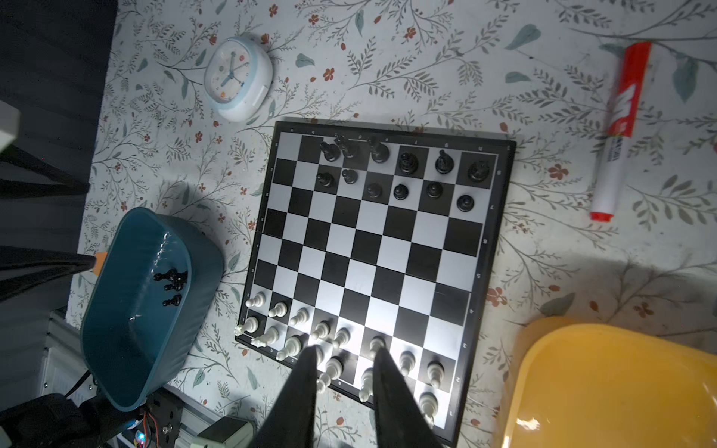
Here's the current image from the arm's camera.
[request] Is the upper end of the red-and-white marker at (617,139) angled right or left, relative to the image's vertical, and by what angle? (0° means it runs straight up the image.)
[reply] 12° right
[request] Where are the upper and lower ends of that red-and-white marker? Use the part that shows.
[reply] (638,42) and (599,221)
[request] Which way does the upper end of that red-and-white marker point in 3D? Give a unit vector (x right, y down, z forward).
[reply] (0.21, -0.98, -0.03)
